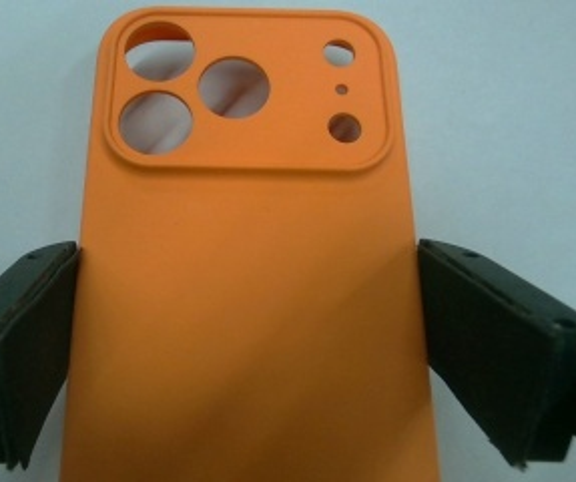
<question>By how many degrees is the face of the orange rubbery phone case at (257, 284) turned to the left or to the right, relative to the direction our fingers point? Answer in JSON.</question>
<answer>{"direction": "none", "degrees": 0}</answer>
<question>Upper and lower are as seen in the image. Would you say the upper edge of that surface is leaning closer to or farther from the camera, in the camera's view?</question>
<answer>Farther</answer>
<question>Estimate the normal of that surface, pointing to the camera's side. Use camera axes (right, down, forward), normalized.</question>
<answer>[0.19, -0.24, -0.95]</answer>
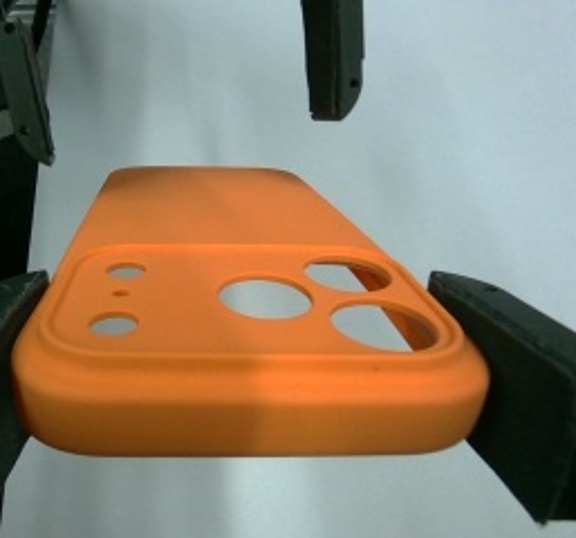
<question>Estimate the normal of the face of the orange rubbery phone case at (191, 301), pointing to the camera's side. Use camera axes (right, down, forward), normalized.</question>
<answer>[0.11, -0.89, -0.45]</answer>
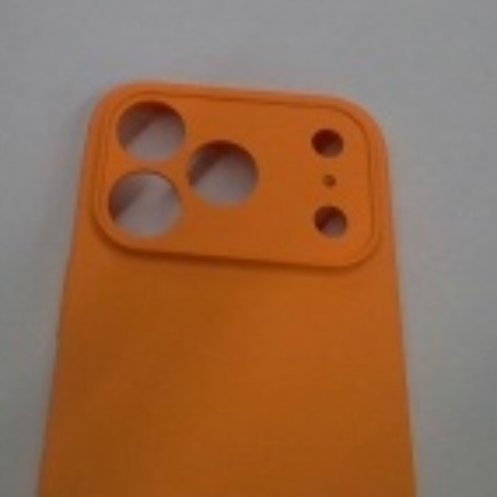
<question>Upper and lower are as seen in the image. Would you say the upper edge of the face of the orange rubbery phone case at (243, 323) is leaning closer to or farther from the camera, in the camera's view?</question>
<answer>Farther</answer>
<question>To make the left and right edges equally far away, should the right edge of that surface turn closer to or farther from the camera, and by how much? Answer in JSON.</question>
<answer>{"turn": "closer", "degrees": 8}</answer>
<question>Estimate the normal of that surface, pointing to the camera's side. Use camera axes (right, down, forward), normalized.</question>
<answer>[0.14, -0.30, -0.94]</answer>
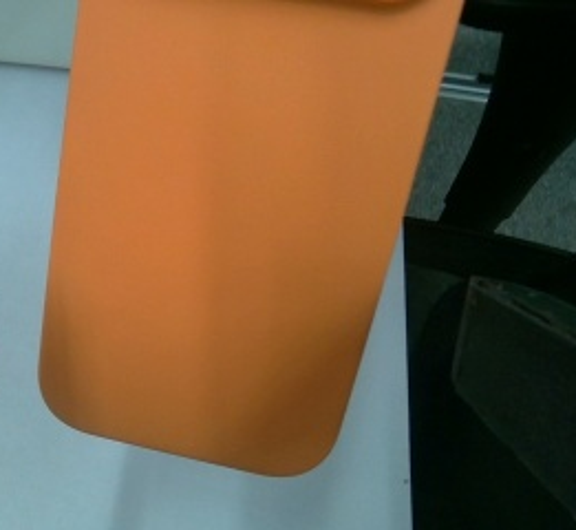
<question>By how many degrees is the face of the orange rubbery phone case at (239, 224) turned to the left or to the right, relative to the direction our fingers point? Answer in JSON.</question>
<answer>{"direction": "left", "degrees": 7}</answer>
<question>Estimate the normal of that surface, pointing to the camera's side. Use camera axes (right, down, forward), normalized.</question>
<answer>[0.11, 0.21, -0.97]</answer>
